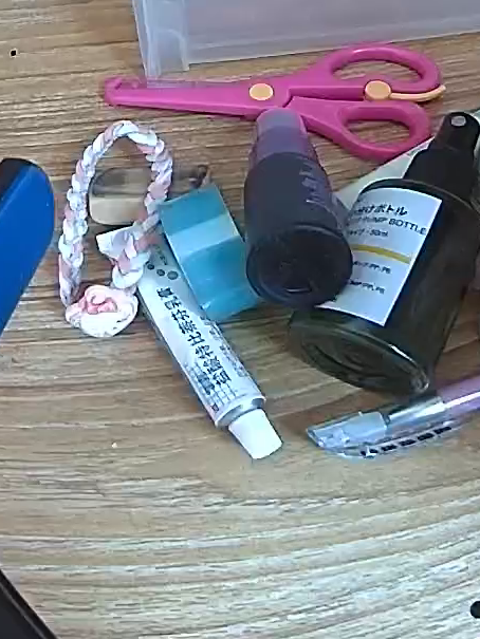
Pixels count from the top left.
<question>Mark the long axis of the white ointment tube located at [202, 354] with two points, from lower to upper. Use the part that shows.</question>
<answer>[270, 454] and [139, 250]</answer>
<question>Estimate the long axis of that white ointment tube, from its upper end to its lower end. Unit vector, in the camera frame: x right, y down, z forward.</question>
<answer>(0.50, 0.77, -0.39)</answer>
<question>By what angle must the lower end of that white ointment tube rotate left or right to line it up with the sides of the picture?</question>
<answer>turn it 33° left</answer>
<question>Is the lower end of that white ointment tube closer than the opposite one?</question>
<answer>yes</answer>
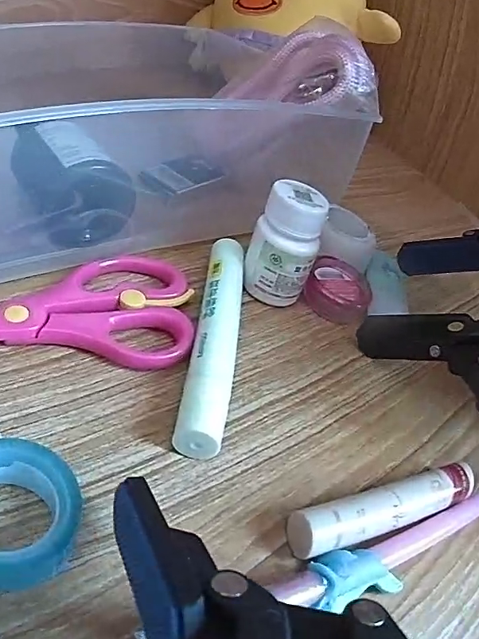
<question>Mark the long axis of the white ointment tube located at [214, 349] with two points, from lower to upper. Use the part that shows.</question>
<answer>[193, 458] and [227, 238]</answer>
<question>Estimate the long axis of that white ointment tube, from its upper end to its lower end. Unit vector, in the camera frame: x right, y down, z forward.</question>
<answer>(-0.07, 0.65, -0.75)</answer>
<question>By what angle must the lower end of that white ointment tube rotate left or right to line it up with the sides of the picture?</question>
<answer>turn it 9° right</answer>
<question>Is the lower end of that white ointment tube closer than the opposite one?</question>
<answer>yes</answer>
